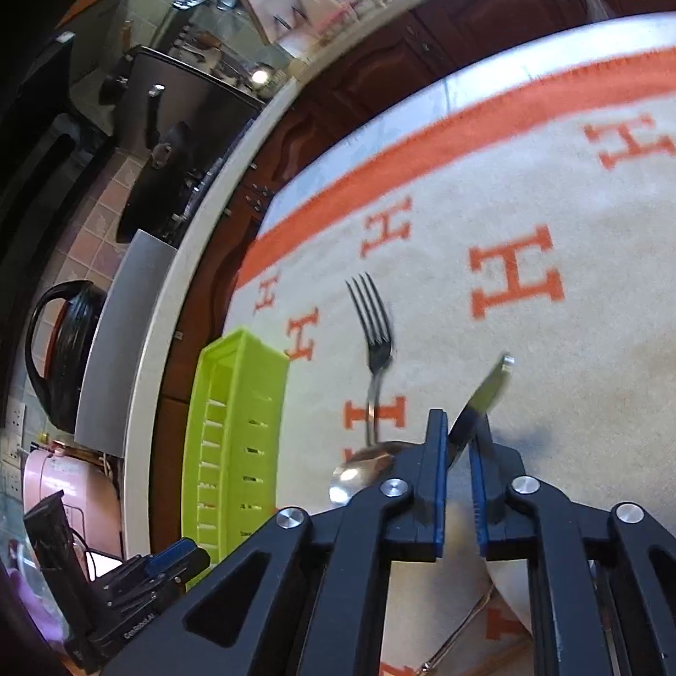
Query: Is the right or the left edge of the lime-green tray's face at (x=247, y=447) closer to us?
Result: left
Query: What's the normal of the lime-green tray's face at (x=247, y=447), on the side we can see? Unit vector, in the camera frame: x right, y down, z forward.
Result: [0.73, -0.14, -0.67]
